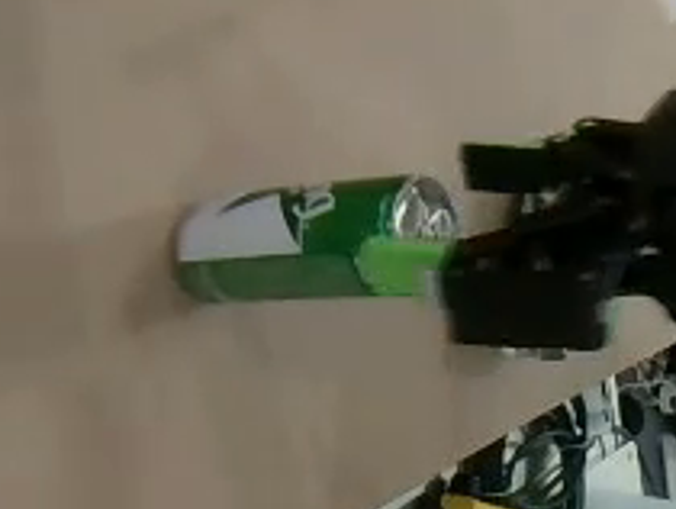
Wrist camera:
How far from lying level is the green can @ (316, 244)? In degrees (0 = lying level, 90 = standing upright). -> 89°
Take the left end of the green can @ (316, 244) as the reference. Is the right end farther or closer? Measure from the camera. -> closer
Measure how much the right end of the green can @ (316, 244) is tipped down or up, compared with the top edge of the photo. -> 5° up
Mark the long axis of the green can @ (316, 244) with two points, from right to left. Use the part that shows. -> (456, 233) and (176, 259)
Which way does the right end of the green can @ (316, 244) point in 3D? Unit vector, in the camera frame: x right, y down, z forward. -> [0.76, -0.05, -0.65]
